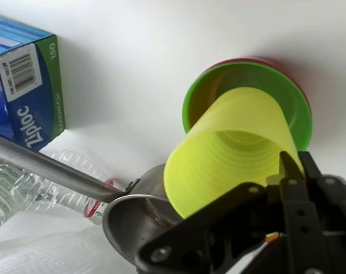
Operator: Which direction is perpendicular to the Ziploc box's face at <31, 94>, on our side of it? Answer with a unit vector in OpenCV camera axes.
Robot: [0.94, 0.29, -0.19]
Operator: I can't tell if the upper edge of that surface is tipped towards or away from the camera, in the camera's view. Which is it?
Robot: Towards.
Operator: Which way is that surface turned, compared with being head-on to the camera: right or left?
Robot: Right.
